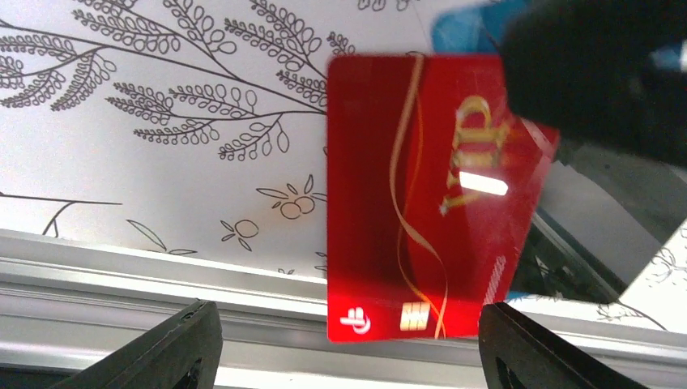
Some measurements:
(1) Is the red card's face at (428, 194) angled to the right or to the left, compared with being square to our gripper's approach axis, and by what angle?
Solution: right by 4 degrees
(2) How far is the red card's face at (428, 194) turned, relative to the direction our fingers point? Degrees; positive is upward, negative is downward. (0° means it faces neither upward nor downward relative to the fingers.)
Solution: -3
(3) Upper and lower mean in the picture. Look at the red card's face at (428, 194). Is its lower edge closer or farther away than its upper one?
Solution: farther away
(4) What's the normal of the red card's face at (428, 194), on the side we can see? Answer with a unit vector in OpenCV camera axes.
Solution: [0.06, 0.46, -0.88]
